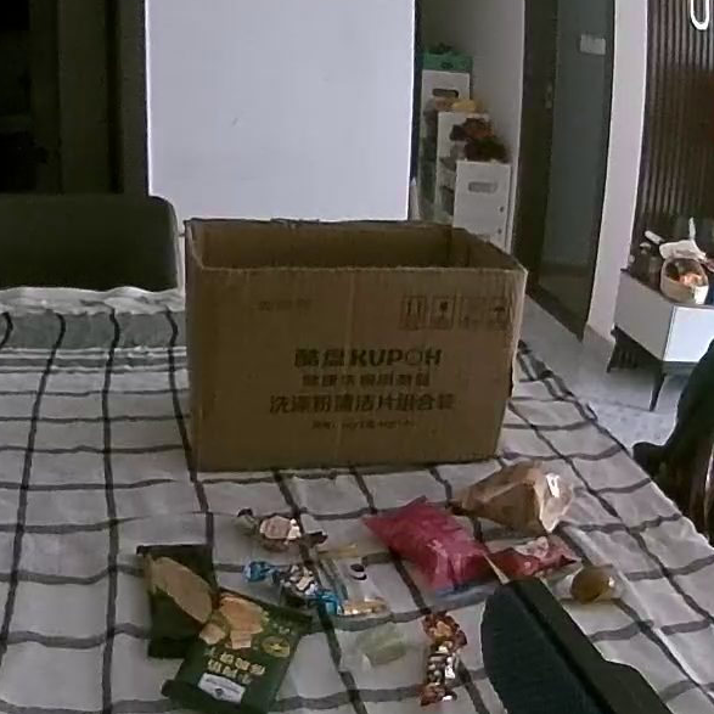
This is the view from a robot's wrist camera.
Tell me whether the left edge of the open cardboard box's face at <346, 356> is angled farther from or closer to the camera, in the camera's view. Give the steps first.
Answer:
Normal (right, down, forward): x=0.22, y=0.41, z=-0.89
Result: closer
